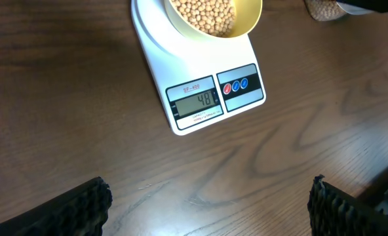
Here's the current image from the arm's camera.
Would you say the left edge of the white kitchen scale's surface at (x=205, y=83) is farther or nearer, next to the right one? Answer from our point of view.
nearer
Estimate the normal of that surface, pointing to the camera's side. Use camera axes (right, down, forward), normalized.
[0.34, -0.01, -0.94]
